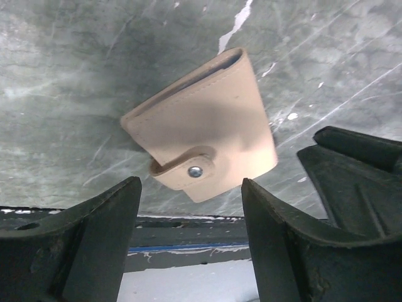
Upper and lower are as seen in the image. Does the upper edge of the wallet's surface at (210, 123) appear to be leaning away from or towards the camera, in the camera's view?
towards the camera

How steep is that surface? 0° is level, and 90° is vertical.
2 deg

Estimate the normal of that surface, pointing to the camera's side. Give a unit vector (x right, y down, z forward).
x=0.26, y=0.68, z=-0.68

